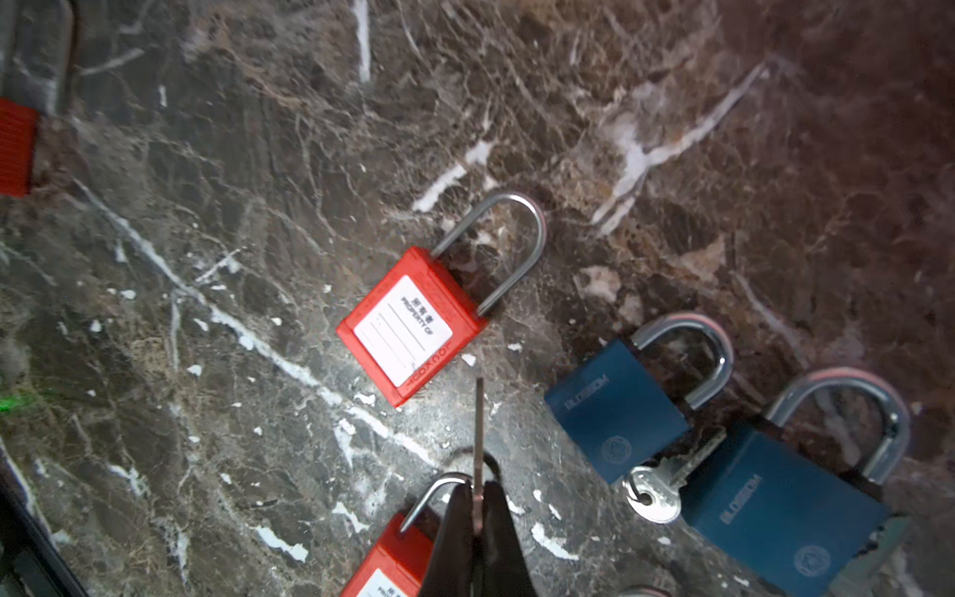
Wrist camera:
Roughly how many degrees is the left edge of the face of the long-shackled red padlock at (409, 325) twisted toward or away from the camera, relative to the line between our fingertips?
Away by 13°
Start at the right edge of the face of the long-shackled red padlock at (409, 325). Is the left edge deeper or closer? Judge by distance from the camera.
Deeper
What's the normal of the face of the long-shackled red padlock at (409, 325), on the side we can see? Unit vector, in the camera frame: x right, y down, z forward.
[-0.20, 0.07, -0.98]
